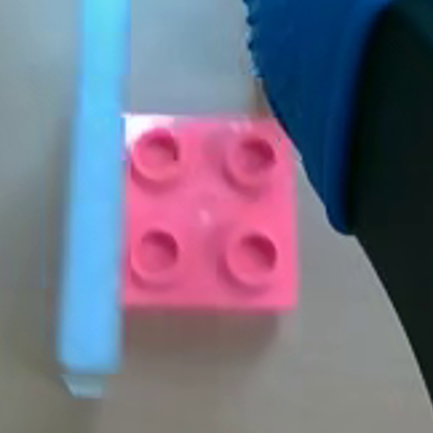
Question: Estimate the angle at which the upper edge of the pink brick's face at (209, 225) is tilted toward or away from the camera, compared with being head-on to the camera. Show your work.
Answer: Normal (right, down, forward): (0.13, -0.13, -0.98)
Result: Away by 7°

